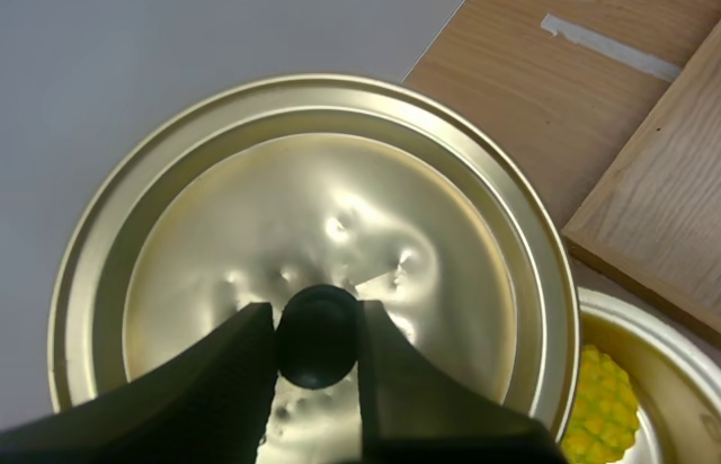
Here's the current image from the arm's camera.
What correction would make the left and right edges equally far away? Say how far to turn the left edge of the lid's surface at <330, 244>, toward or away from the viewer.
turn it toward the viewer by 4°
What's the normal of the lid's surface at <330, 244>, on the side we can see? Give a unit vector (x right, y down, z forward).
x=0.00, y=-0.02, z=-1.00
